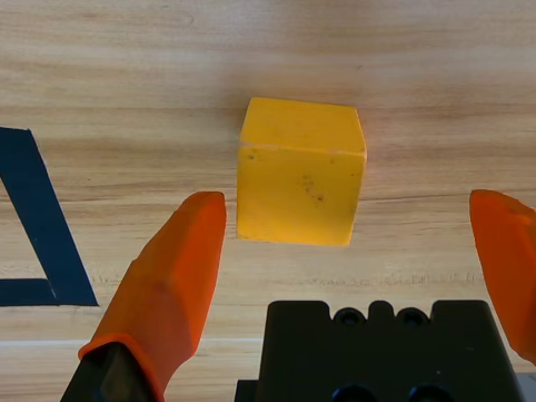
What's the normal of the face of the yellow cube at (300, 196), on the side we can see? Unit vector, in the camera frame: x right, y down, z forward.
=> [-0.08, 0.58, -0.81]
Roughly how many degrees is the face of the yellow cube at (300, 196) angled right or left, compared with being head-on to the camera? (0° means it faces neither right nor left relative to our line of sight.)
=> 1 degree left
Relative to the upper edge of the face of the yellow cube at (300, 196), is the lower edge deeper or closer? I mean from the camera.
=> deeper
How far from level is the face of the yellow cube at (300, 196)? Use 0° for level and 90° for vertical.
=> 1 degree
